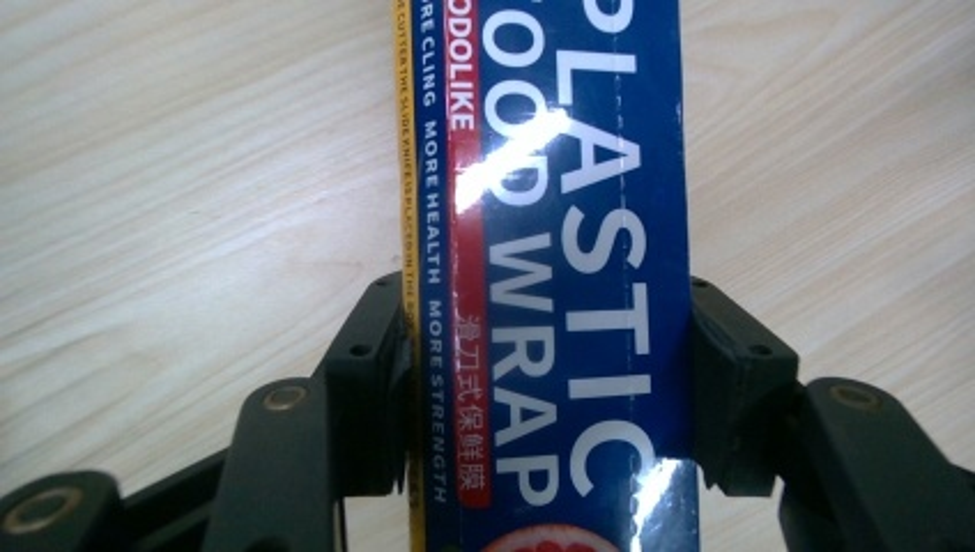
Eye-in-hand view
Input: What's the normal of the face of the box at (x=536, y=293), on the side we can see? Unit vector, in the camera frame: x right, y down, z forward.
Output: (0.12, -0.06, -0.99)
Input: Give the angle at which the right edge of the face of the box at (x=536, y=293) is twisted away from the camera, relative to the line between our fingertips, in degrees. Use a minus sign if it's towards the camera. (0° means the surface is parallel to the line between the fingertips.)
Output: 7
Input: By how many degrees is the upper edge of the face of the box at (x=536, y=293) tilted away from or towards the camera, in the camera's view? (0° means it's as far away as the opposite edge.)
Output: 2° away from the camera
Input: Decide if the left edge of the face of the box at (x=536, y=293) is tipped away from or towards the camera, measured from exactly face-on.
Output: Towards the camera
